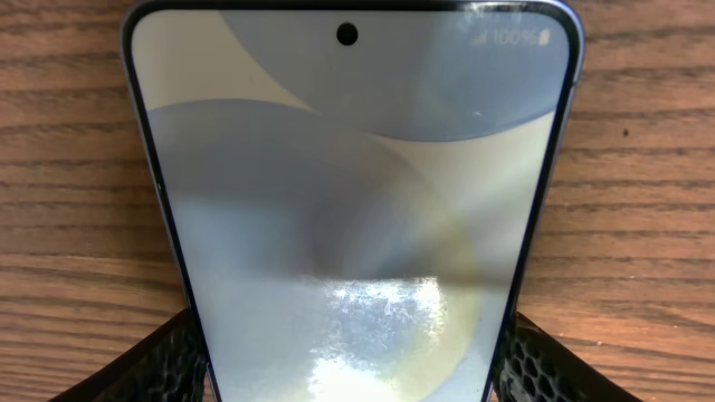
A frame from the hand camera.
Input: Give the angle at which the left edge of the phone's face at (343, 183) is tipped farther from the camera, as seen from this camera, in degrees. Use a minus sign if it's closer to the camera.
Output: 3
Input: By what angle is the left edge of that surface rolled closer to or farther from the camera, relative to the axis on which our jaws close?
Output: 0 deg
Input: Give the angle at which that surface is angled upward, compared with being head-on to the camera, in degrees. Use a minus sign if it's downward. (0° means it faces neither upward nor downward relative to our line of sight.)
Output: -23
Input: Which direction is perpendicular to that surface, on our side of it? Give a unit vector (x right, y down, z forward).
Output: x=-0.01, y=0.43, z=-0.90
